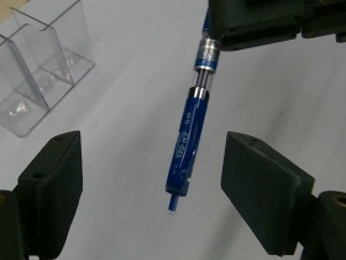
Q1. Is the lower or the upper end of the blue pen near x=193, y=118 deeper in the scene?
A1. The upper end.

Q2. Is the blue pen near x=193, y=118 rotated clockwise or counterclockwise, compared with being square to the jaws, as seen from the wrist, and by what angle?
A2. 14 degrees clockwise.

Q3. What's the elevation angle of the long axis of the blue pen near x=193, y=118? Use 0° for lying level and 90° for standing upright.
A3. 26 degrees.

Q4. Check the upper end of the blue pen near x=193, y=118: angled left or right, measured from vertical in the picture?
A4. Right.

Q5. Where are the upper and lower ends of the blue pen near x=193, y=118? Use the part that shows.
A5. x=218, y=15 and x=170, y=211

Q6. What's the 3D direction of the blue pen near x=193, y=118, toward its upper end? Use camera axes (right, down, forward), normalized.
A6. x=0.23, y=-0.97, z=0.10

